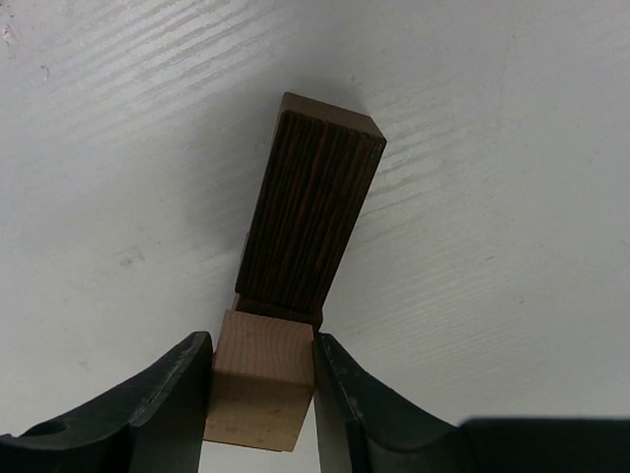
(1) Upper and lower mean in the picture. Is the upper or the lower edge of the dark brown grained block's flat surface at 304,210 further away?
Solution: lower
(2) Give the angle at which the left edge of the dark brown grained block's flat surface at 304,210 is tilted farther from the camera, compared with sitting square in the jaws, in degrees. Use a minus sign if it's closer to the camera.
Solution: 1
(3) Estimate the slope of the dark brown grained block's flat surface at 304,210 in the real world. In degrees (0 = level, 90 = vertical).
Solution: 0 degrees
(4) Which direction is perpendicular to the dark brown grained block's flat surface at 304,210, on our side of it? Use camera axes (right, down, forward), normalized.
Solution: [0.05, 0.42, -0.90]
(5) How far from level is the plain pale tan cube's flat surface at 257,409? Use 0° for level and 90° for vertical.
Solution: 3 degrees
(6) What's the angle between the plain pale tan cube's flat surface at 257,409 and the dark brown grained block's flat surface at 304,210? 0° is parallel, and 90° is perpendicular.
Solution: 3 degrees
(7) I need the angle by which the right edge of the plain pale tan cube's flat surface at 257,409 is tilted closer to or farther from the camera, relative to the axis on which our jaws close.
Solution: farther by 1 degree
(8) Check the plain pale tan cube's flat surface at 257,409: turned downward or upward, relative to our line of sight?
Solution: down
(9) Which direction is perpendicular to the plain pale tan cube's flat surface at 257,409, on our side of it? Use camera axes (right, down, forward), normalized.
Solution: [0.07, 0.39, -0.92]
